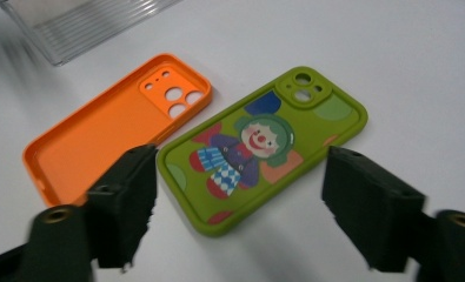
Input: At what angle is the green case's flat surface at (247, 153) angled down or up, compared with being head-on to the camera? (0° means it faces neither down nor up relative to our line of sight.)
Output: Up by 28 deg.
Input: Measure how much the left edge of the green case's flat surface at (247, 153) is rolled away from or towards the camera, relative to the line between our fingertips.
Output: Away by 7 deg.
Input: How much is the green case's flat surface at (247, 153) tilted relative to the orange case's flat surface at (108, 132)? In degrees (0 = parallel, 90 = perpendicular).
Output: 0 deg.
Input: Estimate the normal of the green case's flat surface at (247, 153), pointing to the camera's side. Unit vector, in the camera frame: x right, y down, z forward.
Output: [-0.05, -0.50, -0.86]
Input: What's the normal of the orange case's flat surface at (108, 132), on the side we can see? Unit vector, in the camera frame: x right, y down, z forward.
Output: [-0.06, -0.50, -0.86]
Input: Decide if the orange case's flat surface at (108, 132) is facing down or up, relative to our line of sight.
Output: Up.
